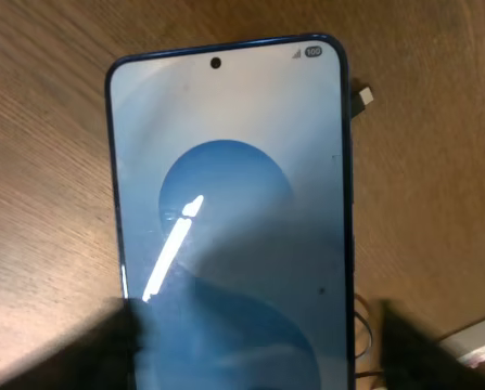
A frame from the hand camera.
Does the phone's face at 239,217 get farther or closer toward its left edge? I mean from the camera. Farther.
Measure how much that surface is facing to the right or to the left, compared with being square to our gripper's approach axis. 5° left.
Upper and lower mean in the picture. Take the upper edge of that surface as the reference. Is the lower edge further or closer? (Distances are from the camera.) Further.
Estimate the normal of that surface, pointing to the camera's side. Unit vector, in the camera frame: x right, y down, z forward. (-0.15, 0.16, -0.97)
